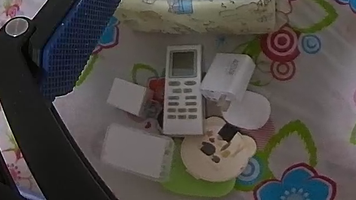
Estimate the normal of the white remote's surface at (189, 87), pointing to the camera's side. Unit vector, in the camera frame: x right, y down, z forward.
[-0.30, -0.33, -0.89]
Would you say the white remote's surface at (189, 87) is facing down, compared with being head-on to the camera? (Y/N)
N
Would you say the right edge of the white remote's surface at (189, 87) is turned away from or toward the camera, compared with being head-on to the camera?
toward the camera
